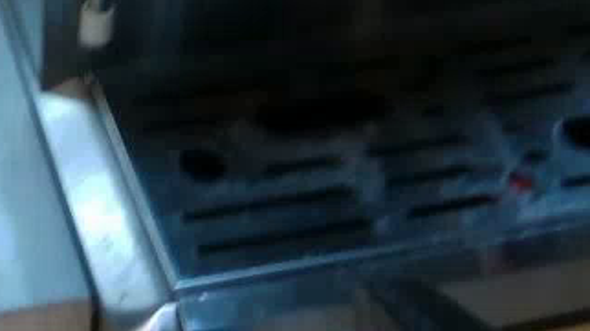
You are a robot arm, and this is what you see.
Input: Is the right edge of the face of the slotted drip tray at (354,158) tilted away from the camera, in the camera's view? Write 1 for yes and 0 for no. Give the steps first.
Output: Normal (right, down, forward): x=0.17, y=-0.69, z=-0.70
Result: 1
